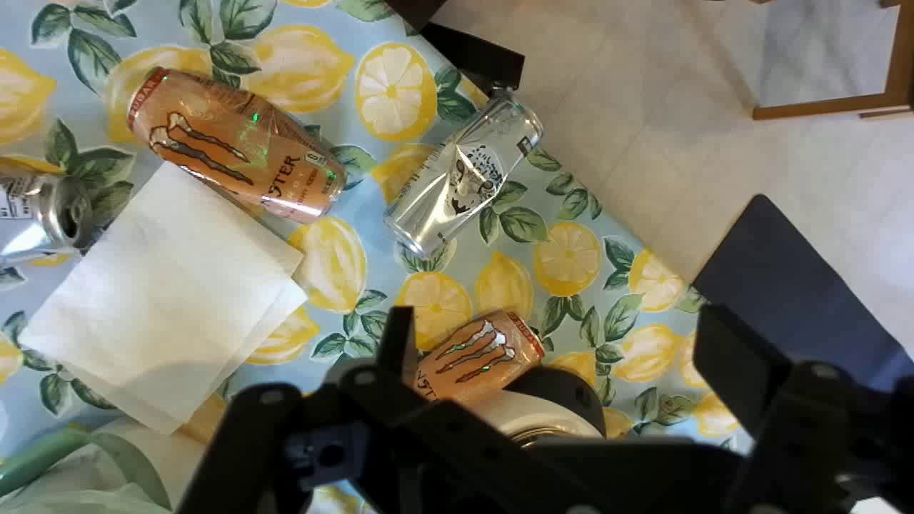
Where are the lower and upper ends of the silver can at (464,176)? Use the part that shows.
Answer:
(403,242) and (528,107)
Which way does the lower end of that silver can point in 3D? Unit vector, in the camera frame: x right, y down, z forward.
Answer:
x=-0.68, y=0.73, z=0.03
